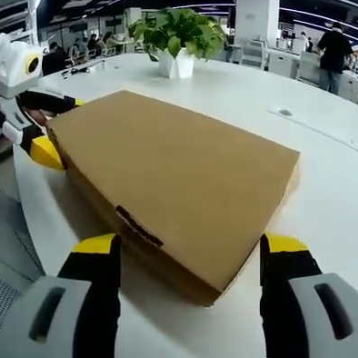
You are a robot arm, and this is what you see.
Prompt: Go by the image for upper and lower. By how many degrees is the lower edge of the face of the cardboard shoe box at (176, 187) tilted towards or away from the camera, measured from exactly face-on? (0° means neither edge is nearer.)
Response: 43° towards

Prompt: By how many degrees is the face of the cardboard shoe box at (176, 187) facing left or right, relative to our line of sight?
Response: 3° left

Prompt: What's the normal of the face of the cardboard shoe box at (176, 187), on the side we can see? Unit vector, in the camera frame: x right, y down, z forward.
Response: (-0.03, -0.71, -0.70)

